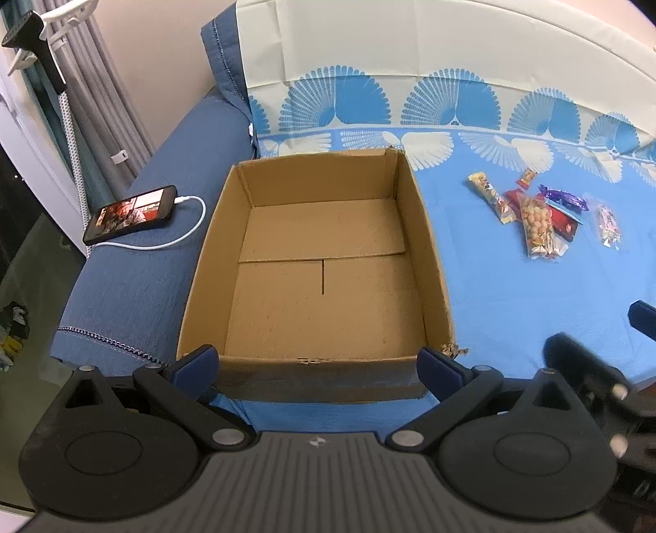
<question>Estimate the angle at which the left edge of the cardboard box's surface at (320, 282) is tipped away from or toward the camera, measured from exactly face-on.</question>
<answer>8 degrees away</answer>
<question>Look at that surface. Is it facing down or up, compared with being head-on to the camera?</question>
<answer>Up</answer>
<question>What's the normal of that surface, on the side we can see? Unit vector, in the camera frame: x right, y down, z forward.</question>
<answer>x=-0.10, y=-0.58, z=-0.81</answer>
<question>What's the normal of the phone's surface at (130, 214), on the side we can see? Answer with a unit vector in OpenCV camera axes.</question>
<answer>x=-0.03, y=-0.59, z=-0.81</answer>
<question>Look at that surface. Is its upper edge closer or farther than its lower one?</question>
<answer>Farther</answer>
